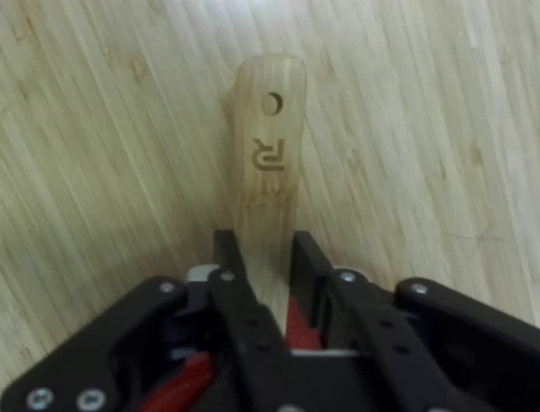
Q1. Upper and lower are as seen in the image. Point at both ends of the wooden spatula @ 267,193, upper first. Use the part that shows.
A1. 268,55 and 267,328

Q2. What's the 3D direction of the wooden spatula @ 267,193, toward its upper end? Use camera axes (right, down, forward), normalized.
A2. (0.01, -0.95, -0.30)

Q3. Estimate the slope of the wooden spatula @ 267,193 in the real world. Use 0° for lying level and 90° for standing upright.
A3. 4°

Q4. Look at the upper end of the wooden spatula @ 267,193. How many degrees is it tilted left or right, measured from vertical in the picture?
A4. 0°

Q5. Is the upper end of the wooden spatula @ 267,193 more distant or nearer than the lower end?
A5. nearer

